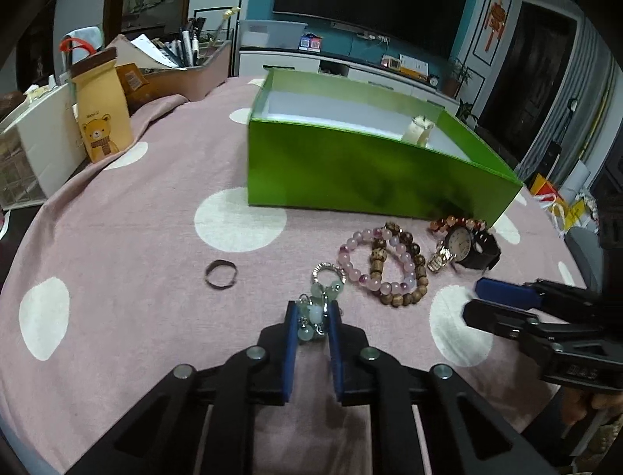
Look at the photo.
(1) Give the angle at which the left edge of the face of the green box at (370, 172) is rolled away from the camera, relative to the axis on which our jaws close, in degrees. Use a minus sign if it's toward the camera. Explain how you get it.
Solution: Normal (right, down, forward): (0.07, 0.77, -0.63)
Line between the fingertips: (1.00, 0.01, 0.01)
Result: -4
